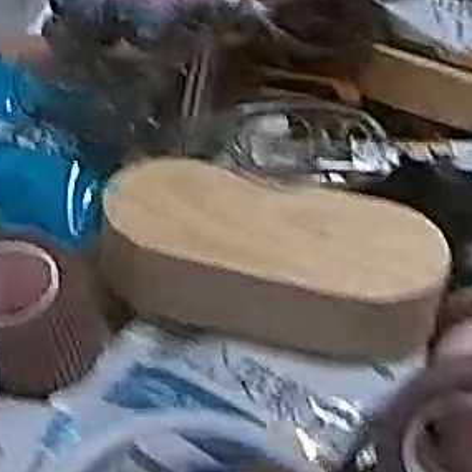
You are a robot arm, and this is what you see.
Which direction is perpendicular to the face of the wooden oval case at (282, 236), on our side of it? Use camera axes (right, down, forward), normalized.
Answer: (0.08, -0.77, -0.63)
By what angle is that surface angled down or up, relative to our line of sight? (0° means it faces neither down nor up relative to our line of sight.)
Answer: up by 51°
